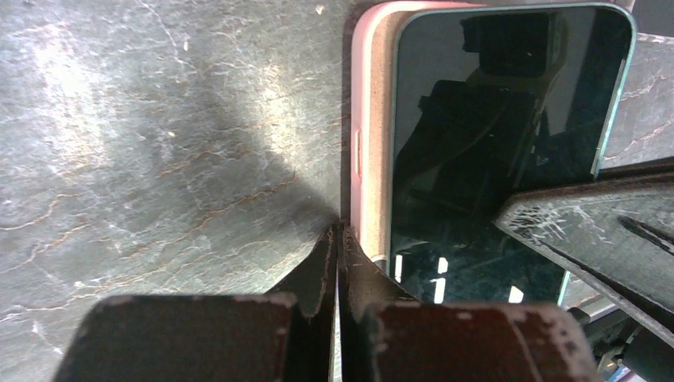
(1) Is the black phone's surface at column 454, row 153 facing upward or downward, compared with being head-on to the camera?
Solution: down
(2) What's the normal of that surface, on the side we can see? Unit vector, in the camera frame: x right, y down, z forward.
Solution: (-0.08, 0.36, -0.93)
